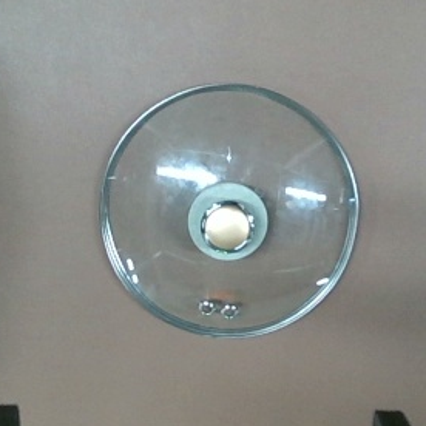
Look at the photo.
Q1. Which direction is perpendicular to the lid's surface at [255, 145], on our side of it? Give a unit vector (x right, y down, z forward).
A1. [-0.05, 0.15, -0.99]

